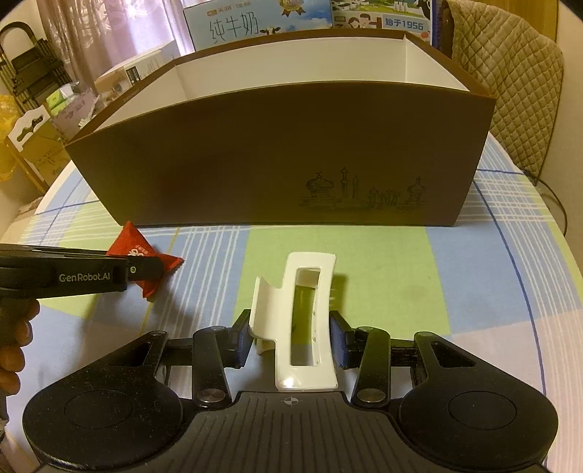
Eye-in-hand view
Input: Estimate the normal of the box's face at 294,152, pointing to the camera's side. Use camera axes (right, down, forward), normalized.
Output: (-0.13, 0.79, -0.61)
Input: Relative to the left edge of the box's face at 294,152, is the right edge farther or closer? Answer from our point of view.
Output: closer
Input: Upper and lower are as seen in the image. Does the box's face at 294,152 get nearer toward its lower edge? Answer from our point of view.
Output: no
